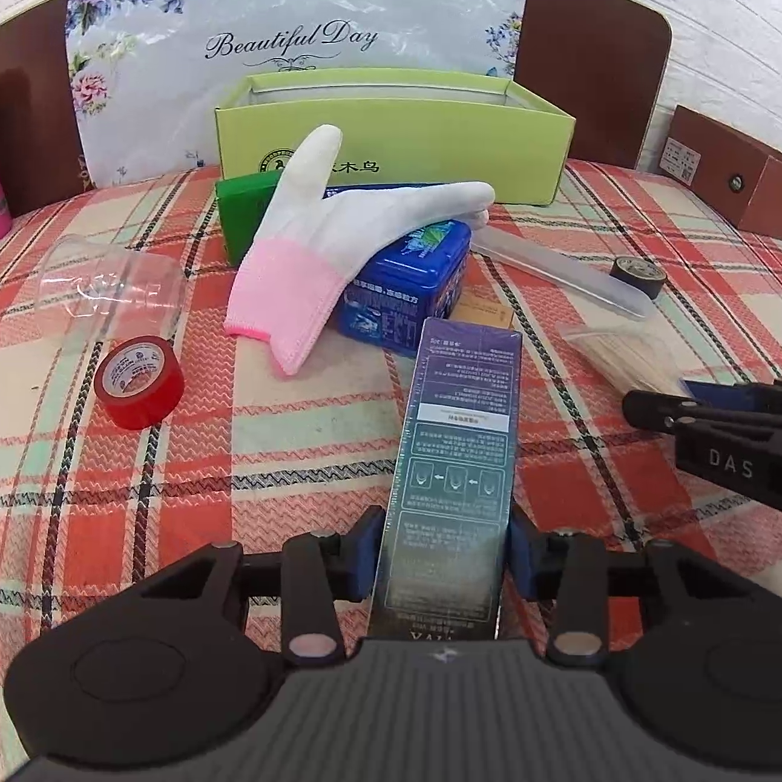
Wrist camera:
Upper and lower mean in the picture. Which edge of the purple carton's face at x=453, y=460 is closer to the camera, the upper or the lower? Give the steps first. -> Normal (right, down, forward): x=-0.07, y=-0.50, z=-0.86
Result: Lower
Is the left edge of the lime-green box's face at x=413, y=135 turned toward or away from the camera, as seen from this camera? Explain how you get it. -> Normal (right, down, forward): x=0.15, y=0.78, z=-0.61
Result: Toward
